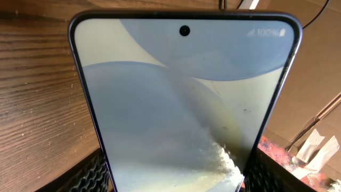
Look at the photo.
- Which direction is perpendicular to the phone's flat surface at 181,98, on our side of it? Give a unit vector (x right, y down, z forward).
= (0.01, 0.53, -0.85)
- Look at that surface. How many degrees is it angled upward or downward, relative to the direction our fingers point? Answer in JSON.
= {"direction": "down", "degrees": 6}
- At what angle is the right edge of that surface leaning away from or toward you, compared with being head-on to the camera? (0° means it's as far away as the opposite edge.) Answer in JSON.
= {"direction": "away", "degrees": 5}
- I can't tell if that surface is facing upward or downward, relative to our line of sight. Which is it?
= Down
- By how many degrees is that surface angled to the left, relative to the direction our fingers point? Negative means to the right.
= -1
